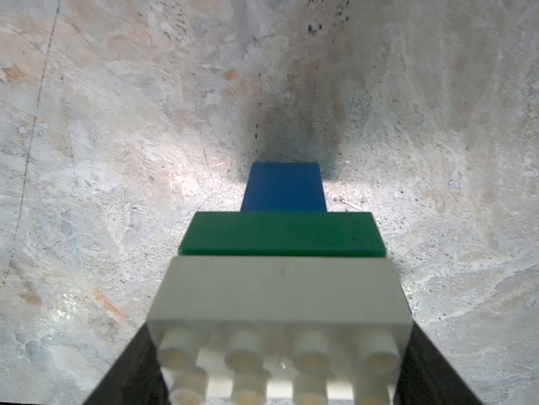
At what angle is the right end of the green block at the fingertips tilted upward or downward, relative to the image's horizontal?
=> 1 degree down.
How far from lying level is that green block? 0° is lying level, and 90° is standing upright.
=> 0 degrees.
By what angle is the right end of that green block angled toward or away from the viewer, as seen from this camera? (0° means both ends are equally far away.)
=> 0 degrees.
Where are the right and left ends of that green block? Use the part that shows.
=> <384, 235> and <180, 232>
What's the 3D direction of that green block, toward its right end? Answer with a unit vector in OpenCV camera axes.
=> (1.00, 0.02, -0.05)
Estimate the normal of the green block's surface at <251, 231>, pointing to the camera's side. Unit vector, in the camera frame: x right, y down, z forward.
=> (-0.04, -0.78, -0.62)
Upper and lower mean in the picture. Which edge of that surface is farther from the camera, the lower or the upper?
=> Upper.
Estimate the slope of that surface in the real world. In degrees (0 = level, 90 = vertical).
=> 83 degrees.
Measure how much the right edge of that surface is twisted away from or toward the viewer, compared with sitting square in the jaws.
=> 1 degree toward.
